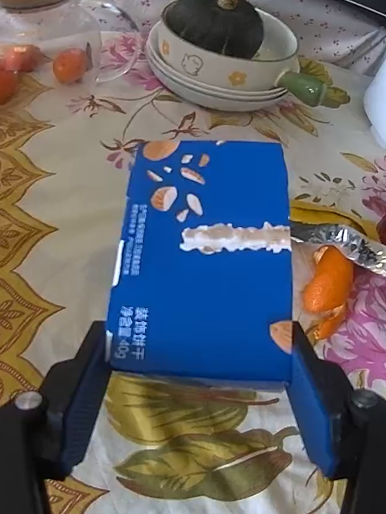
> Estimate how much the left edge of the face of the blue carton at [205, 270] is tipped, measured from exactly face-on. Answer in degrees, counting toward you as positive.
0
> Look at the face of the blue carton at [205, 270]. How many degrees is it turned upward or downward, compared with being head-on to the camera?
Up by 19°.
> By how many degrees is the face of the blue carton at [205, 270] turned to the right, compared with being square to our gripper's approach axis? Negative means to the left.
-4
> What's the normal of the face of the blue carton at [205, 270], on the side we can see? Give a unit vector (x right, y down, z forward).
x=-0.04, y=-0.36, z=-0.93
